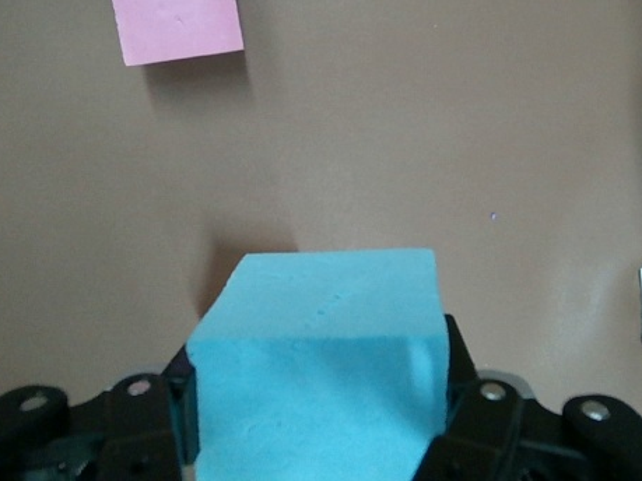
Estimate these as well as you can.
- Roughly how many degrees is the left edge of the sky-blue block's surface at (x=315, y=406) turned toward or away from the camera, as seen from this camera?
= Away by 9 degrees.
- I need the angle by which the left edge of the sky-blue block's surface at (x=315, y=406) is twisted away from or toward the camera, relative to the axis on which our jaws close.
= Away by 3 degrees.
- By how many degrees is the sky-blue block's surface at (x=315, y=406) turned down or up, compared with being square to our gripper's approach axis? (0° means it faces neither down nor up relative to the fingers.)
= Down by 1 degree.
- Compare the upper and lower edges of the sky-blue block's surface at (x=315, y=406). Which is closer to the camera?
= Upper.
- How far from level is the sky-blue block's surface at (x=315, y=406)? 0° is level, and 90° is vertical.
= 16 degrees.
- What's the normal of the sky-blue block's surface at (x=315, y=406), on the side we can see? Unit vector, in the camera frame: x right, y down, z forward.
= x=-0.13, y=0.27, z=-0.95
